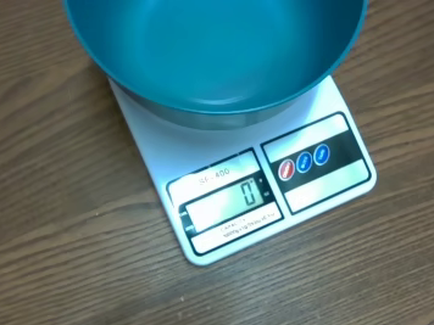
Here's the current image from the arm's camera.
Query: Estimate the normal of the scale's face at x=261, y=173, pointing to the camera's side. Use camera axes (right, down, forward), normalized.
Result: (0.09, -0.21, -0.97)
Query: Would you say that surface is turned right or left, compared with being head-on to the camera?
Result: Right.
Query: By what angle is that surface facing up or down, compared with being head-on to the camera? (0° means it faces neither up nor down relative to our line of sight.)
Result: 11° up.
